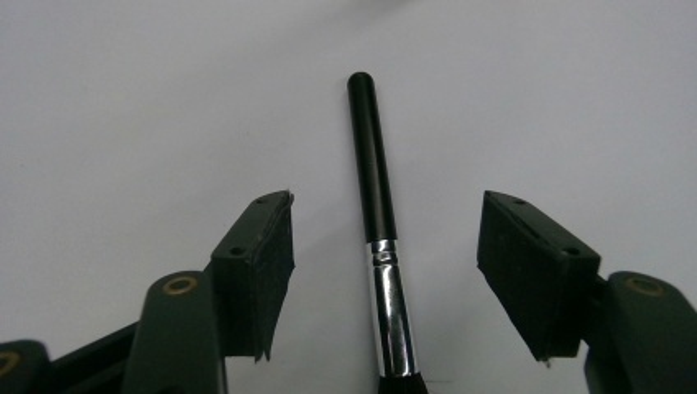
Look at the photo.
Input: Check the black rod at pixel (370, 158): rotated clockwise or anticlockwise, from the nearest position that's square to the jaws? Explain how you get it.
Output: Ends: upper (358, 72); lower (382, 240)
Axis, lower to upper (right, down, forward): (-0.12, -0.95, 0.28)
Fingers: (0.00, -0.30, 0.95)
Result: anticlockwise
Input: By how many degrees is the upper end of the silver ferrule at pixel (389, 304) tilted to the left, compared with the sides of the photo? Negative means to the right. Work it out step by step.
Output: Ends: upper (381, 241); lower (398, 375)
Result: 7
